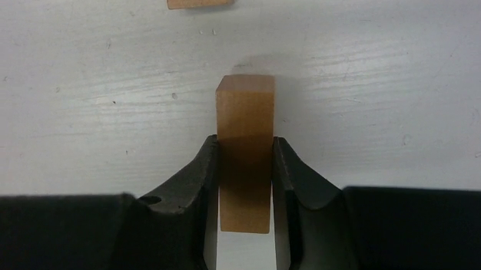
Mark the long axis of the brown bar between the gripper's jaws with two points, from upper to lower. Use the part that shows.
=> x=245, y=74 and x=244, y=233
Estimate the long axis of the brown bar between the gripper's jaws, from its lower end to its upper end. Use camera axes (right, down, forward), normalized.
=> (0.00, -0.90, -0.43)
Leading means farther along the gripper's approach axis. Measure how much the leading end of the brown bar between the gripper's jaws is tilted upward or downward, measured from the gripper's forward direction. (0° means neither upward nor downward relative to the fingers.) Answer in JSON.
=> {"direction": "up", "degrees": 59}
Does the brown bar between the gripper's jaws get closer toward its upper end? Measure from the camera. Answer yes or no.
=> Yes
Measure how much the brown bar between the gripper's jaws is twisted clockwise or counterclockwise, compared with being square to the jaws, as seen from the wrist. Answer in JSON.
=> {"direction": "CW", "degrees": 1}
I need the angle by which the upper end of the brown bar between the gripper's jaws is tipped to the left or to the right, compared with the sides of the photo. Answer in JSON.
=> {"direction": "none", "degrees": 0}
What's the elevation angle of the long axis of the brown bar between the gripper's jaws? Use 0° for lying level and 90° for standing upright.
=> 0 deg
